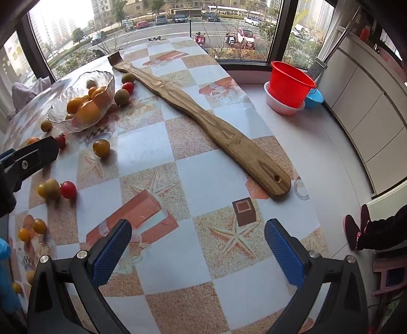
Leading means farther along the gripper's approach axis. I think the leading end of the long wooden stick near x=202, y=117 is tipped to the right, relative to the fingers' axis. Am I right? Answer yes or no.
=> no
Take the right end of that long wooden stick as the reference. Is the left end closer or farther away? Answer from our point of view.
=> farther away
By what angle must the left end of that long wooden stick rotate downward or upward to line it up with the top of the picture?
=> turn it 37 degrees downward
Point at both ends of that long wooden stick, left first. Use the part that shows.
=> x=108, y=57 and x=287, y=192
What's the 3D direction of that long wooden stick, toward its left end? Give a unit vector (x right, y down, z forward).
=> (-0.67, -0.67, 0.33)
